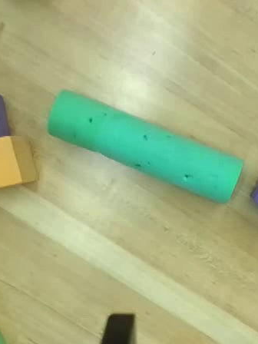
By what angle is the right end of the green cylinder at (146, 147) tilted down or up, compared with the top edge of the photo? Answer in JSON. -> {"direction": "down", "degrees": 24}
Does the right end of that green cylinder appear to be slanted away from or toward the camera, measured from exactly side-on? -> toward
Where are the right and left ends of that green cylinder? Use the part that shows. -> (235, 186) and (53, 104)
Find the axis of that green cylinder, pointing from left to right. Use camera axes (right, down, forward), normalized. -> (0.90, 0.39, -0.19)
